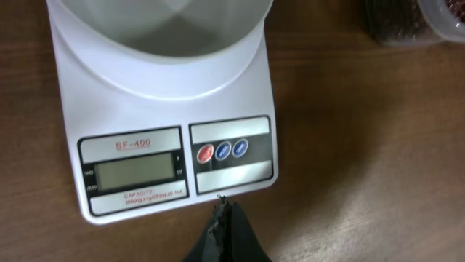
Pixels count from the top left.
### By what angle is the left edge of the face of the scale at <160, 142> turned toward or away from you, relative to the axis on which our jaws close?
19° toward me.

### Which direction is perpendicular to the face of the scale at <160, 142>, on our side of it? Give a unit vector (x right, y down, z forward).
(0.33, 0.07, -0.94)

